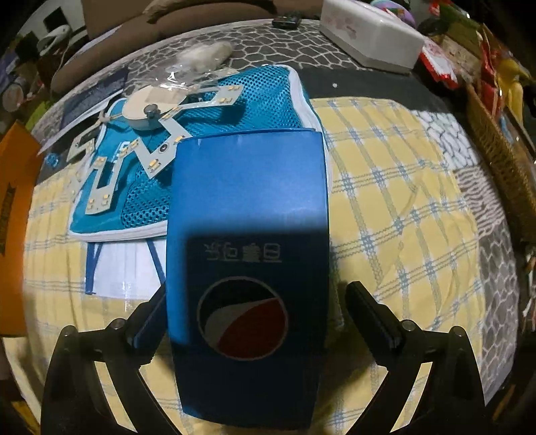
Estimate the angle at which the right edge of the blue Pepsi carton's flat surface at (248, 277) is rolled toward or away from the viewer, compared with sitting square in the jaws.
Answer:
6° toward.
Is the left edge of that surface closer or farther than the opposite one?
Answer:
Farther.
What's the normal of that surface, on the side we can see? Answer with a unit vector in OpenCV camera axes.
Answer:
[-0.08, -0.21, -0.98]
